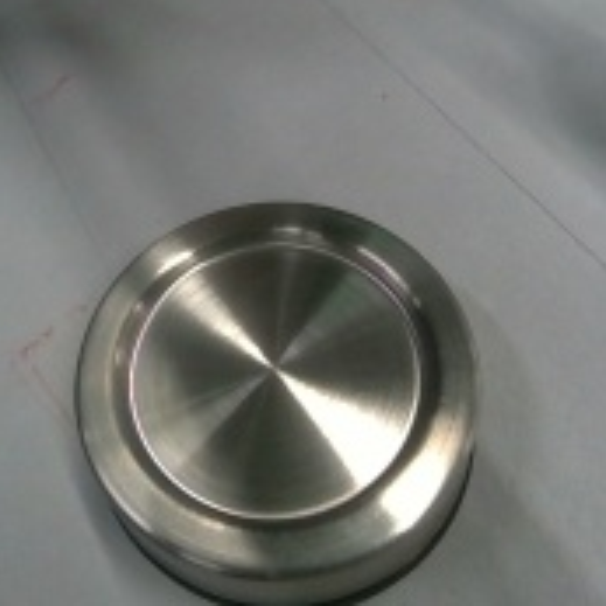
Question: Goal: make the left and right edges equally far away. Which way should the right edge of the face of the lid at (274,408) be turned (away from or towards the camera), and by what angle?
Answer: Turn it 5 degrees away from the camera.

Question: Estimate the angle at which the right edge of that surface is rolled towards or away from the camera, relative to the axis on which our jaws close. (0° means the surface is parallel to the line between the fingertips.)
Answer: 7 degrees towards.

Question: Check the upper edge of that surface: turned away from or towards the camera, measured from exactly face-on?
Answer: Away.

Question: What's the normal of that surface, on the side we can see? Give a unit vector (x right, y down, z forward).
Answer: [-0.05, -0.50, -0.87]

